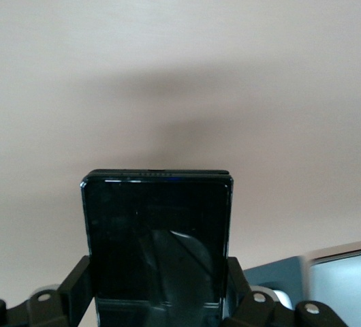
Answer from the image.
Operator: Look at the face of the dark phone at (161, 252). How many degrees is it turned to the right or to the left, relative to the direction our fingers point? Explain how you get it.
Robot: Normal (right, down, forward): (0.01, 0.26, -0.97)
Fingers: (-0.01, -0.08, 1.00)
Result: 1° left
